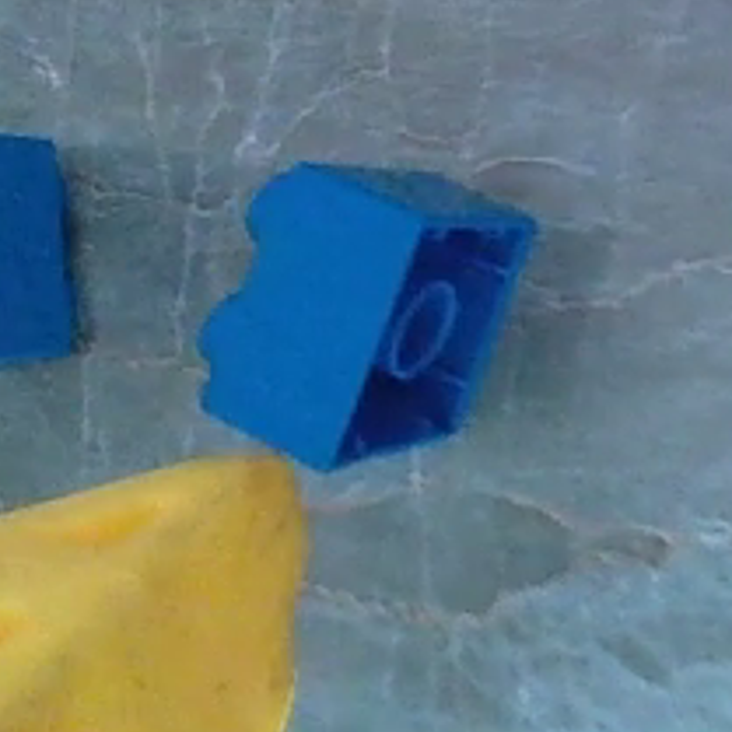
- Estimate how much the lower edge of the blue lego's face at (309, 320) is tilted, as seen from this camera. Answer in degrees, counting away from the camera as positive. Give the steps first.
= Normal (right, down, forward): x=-0.51, y=0.08, z=-0.86
Result: 3
